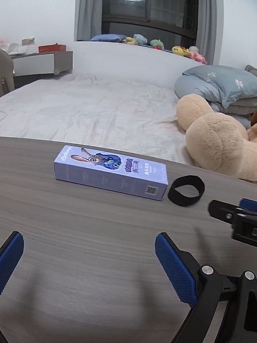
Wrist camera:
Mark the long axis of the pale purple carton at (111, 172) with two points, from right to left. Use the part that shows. (168, 184) and (54, 161)
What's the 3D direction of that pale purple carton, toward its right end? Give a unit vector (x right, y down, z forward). [0.98, 0.20, 0.05]
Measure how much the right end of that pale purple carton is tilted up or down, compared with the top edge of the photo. 11 degrees down
